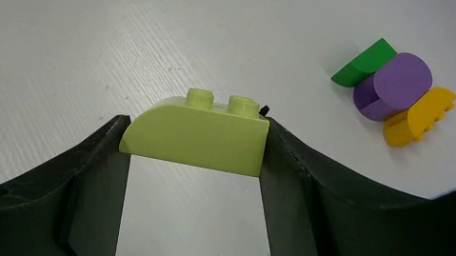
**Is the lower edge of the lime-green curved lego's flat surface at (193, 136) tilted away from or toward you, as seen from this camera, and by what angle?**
away by 13°

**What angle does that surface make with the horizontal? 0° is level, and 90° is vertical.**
32°

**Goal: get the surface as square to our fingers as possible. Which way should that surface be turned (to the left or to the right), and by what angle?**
turn it right by 1°

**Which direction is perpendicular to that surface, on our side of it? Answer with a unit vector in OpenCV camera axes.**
[0.06, 0.21, -0.98]

